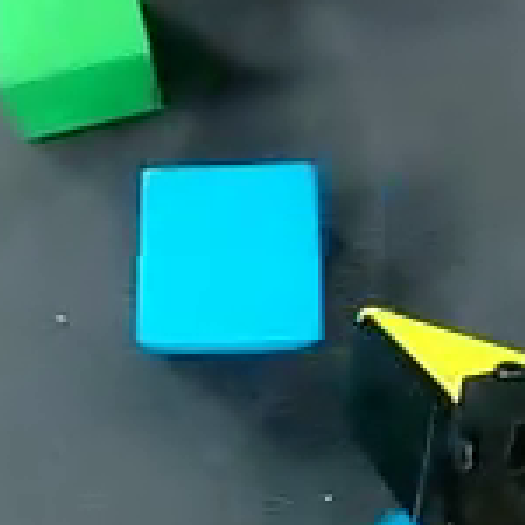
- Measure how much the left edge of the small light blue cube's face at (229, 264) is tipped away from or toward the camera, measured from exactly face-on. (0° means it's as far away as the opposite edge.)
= 0 degrees
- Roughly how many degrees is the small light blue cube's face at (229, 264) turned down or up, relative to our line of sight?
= 10 degrees up
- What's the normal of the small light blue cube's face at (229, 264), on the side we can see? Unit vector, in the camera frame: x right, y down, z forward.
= [0.04, -0.18, -0.98]
